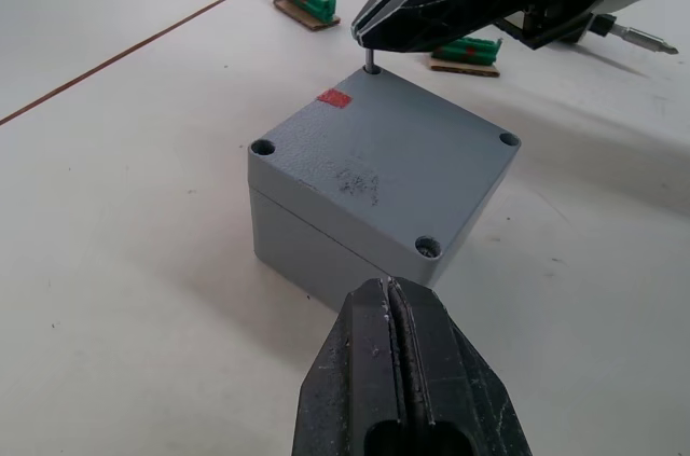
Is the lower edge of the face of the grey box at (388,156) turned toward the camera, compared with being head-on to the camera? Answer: yep
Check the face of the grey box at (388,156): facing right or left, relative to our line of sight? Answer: right
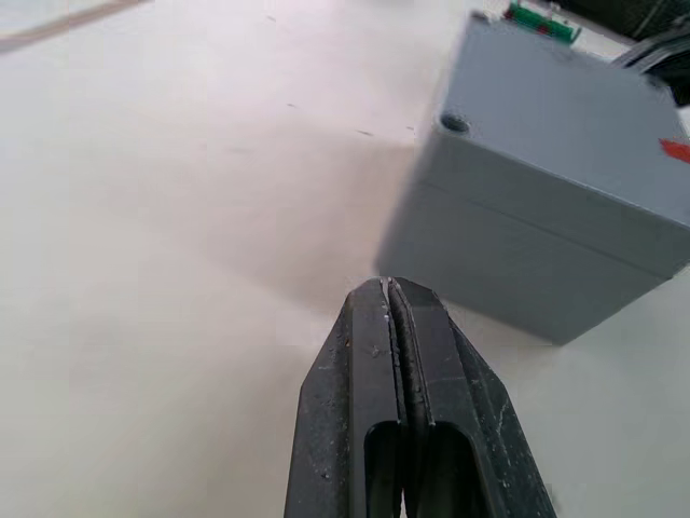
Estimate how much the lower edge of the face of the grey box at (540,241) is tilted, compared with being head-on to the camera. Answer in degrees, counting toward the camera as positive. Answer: -42
